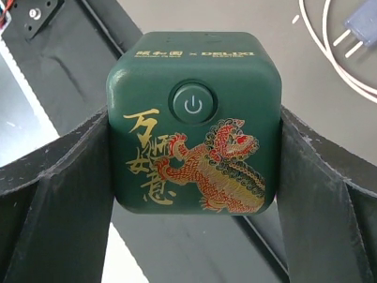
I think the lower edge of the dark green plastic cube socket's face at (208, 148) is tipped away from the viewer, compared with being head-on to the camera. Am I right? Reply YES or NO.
YES
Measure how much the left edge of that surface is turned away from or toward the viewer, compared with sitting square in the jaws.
0 degrees
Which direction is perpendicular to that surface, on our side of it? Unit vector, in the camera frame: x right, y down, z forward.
x=-0.04, y=0.41, z=-0.91
